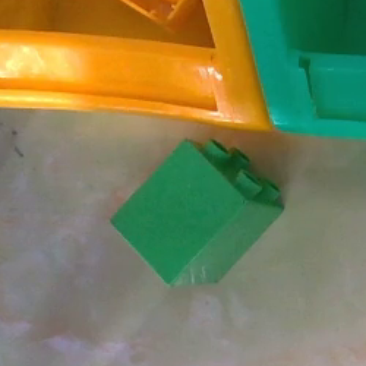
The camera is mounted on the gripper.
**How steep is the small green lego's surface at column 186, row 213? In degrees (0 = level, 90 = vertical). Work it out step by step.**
Normal (right, down, forward): (-0.51, -0.12, -0.85)
Up: (-0.52, -0.12, -0.85)
Result: 0 deg

